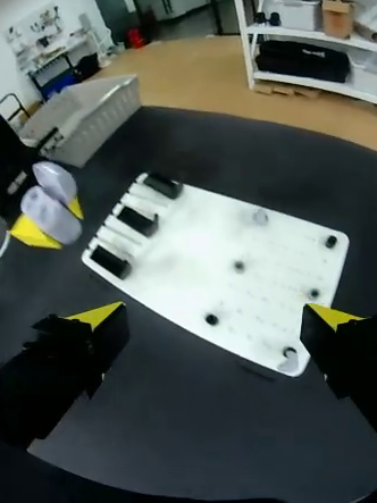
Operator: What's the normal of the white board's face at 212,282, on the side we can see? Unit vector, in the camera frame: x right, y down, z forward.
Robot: (-0.28, -0.41, -0.87)
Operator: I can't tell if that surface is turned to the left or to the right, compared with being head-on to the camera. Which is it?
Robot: left
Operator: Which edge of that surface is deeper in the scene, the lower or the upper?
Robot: upper
